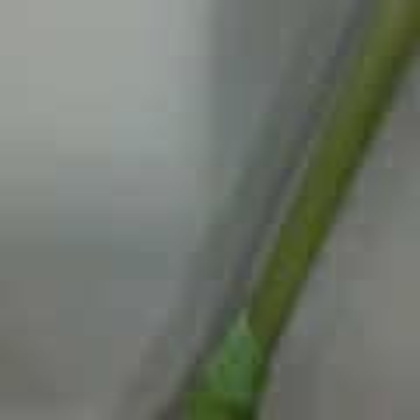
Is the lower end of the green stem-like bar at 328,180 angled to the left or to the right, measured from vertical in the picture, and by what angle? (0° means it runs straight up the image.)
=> 25° to the left
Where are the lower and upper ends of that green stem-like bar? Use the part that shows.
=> 255,338 and 413,0
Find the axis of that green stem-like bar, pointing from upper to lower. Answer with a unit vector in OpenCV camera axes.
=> x=-0.38, y=0.91, z=0.16
